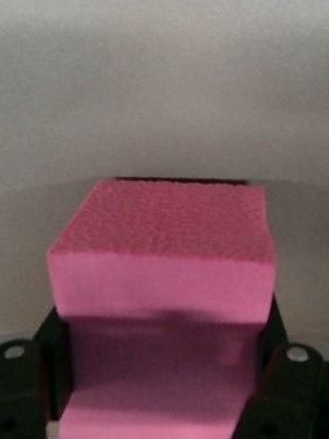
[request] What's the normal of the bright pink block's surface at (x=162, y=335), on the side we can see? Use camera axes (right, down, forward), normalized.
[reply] (-0.12, 0.41, -0.90)
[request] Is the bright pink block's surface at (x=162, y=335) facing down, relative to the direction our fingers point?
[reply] Yes.
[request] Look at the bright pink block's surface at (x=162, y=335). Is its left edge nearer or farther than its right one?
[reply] Farther.
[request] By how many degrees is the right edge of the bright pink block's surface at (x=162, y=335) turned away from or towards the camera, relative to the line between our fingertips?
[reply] Towards by 3 degrees.
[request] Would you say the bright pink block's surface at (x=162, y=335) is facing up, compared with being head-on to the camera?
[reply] No.
